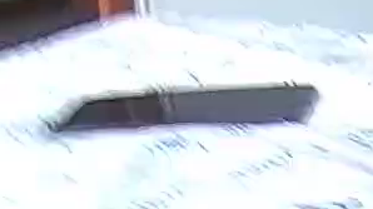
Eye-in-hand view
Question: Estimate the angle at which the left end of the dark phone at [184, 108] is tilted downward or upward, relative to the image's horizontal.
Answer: downward by 3 deg

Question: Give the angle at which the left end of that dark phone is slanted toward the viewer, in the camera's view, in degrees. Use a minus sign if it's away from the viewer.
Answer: -15

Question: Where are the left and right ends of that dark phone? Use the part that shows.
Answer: [51, 118] and [317, 103]

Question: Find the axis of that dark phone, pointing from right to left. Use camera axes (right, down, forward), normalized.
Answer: (-0.97, 0.04, 0.25)

